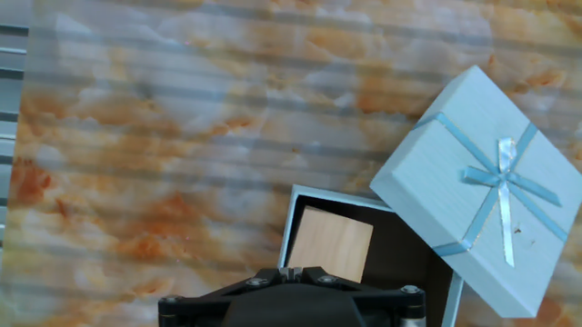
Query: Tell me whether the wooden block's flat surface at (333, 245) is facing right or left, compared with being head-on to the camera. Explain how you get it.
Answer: Normal (right, down, forward): [0.10, -0.21, -0.97]
Result: Right.
